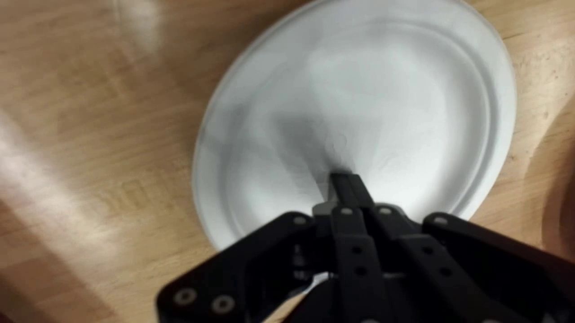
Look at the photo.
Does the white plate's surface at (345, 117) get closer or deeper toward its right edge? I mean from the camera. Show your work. Normal (right, down, forward): [0.20, 0.51, -0.83]
Result: deeper
